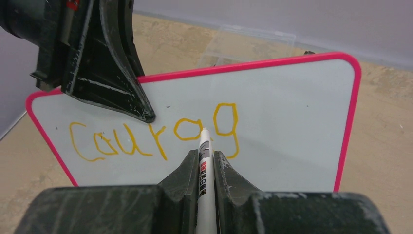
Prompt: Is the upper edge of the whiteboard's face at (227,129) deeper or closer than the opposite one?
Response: closer

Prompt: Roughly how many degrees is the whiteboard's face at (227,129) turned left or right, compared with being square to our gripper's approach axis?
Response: left by 6°

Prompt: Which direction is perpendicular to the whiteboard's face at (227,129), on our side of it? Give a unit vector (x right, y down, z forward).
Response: (-0.10, 0.45, -0.89)

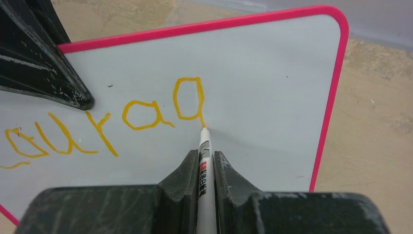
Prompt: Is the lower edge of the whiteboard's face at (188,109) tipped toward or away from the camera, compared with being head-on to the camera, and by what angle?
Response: away by 29°

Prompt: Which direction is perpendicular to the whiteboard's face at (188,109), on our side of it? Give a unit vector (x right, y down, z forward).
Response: (0.07, 0.51, -0.86)

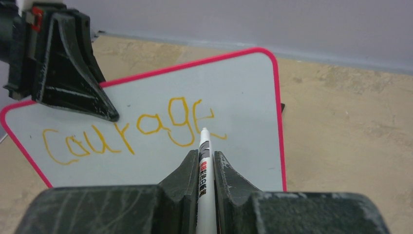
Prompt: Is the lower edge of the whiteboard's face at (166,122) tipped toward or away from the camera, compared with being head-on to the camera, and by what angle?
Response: away by 26°

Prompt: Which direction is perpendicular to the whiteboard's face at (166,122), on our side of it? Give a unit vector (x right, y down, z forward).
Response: (0.01, 0.40, -0.91)

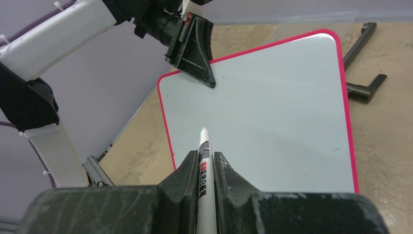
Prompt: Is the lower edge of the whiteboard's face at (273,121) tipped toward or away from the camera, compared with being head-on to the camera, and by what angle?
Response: away by 9°

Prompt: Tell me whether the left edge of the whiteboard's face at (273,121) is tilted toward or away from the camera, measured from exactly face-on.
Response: away

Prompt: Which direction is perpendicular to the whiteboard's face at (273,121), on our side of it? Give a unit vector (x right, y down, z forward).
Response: (-0.51, 0.14, -0.85)

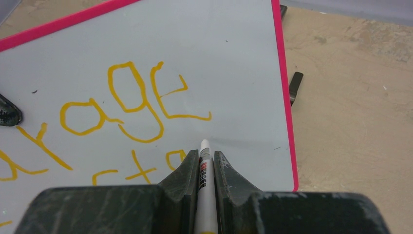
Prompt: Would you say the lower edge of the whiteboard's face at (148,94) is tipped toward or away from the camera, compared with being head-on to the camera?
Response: away

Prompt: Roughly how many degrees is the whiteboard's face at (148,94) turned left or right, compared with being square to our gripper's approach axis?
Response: right by 14°

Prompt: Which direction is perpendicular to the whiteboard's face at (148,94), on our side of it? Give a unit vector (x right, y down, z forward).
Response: (0.22, 0.46, -0.86)

